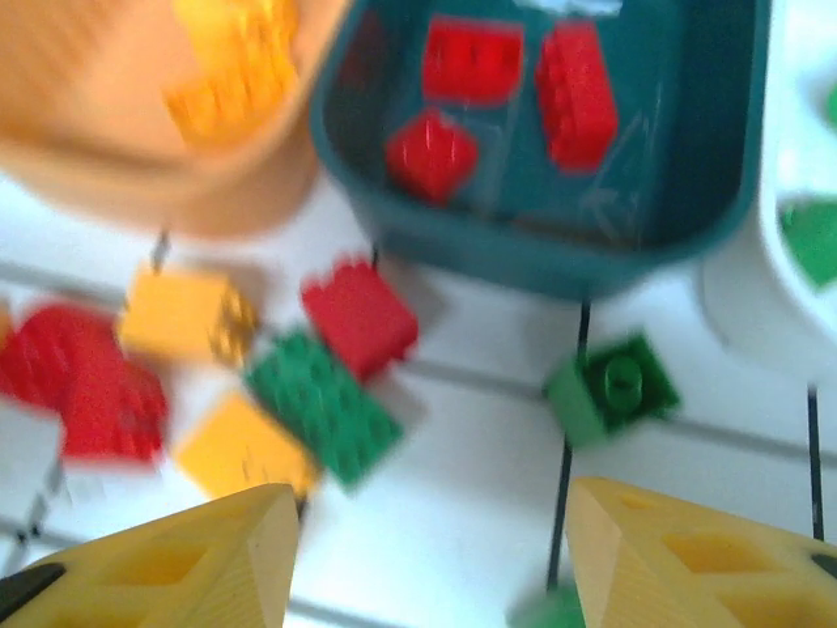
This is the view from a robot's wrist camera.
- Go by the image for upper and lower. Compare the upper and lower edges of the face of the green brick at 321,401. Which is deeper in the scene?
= upper
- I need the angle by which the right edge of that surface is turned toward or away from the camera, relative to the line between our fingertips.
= 2° away
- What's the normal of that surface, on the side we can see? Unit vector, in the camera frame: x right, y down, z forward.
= [0.02, -0.37, -0.93]
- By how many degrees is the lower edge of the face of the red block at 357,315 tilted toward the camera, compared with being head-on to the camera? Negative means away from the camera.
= 21
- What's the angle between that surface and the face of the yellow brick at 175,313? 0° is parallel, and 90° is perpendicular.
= 1°
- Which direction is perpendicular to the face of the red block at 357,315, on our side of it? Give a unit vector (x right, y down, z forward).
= [0.00, -0.36, -0.93]
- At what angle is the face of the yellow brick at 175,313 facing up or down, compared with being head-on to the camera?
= 24° up
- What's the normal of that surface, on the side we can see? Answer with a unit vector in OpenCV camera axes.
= [0.00, -0.37, -0.93]
